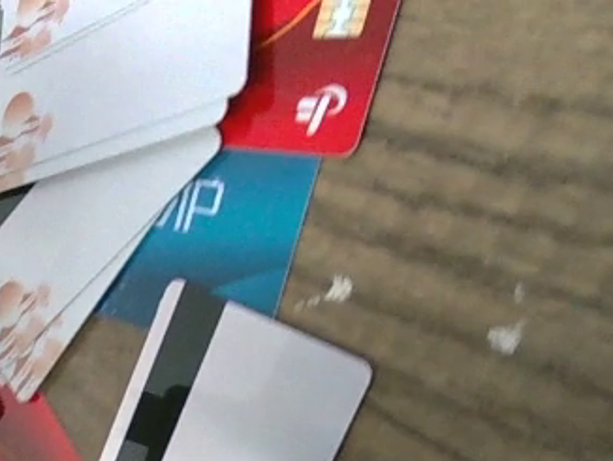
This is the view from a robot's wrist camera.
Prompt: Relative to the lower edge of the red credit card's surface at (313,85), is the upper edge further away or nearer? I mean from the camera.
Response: further away

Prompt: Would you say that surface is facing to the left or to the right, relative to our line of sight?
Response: left

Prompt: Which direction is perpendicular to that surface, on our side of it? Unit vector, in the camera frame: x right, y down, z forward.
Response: (-0.47, -0.25, -0.85)

